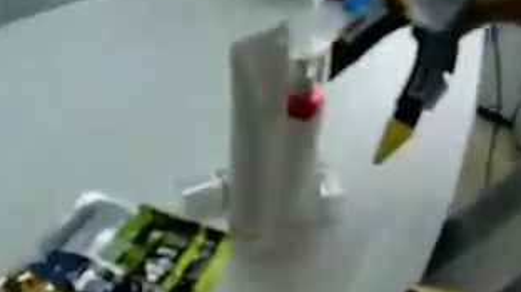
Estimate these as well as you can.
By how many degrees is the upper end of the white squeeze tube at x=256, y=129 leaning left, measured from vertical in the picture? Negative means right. -5
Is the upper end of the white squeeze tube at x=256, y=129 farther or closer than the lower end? Closer.
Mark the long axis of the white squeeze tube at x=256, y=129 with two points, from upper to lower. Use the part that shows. x=262, y=20 and x=244, y=238
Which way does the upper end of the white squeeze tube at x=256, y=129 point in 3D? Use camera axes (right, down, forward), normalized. x=0.08, y=-0.83, z=-0.55
